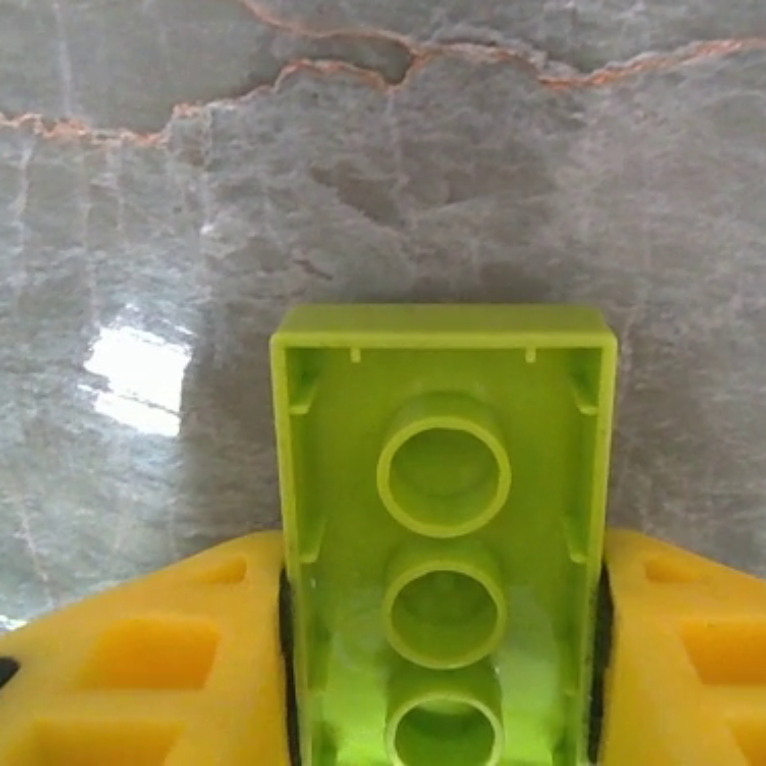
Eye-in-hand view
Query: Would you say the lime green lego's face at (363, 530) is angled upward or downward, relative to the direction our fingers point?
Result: upward
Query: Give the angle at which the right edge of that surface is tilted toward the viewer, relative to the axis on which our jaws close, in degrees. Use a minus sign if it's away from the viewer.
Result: 0
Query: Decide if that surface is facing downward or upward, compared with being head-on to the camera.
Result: downward
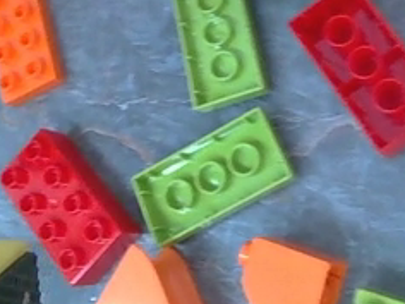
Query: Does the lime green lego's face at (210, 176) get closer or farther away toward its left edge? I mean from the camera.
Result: farther away
